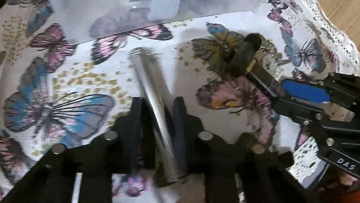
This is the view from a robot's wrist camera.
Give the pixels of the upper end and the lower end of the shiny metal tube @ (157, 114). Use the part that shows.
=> (139, 47) and (176, 180)
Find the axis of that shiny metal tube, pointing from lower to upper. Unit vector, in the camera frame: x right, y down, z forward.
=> x=-0.30, y=-0.92, z=0.24
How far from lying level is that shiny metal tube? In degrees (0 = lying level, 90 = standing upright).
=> 1°
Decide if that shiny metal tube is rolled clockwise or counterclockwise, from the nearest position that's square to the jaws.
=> counterclockwise
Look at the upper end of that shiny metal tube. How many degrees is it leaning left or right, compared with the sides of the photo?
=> 15° left
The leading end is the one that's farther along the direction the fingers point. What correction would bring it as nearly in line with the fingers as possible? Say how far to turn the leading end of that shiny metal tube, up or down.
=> turn it 44° down
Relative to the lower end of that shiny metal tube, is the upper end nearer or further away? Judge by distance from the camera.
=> further away
